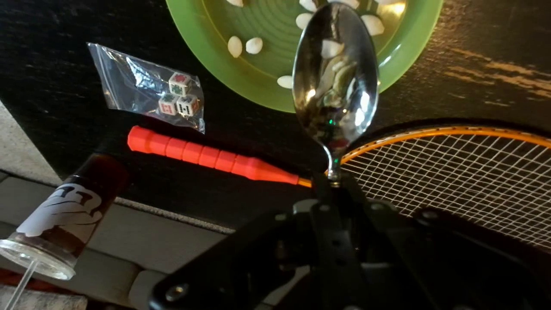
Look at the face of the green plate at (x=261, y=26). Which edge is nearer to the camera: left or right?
right
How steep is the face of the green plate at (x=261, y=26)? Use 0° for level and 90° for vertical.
2°
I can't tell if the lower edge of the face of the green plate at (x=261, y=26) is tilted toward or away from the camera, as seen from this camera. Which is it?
away
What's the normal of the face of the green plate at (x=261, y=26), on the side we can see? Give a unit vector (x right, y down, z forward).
(-0.25, 0.73, -0.63)
